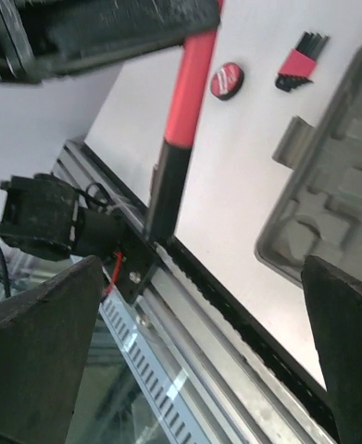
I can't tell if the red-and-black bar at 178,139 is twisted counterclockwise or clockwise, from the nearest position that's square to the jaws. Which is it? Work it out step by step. Ends: upper 203,26; lower 157,240
Axis, lower to upper (right, down, forward): x=0.21, y=-0.93, z=-0.29
Fingers: x=0.04, y=-0.78, z=0.62
Result: Clockwise.
